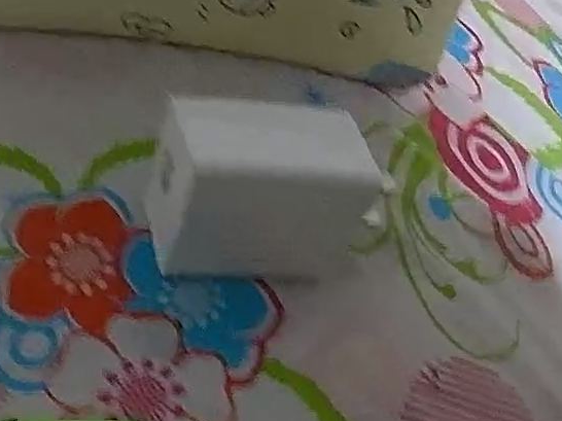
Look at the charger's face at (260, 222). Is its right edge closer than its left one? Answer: No.
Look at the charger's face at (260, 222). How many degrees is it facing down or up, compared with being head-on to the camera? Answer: Down by 51 degrees.
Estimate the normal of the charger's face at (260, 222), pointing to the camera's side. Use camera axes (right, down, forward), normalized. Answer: [0.26, 0.74, -0.62]
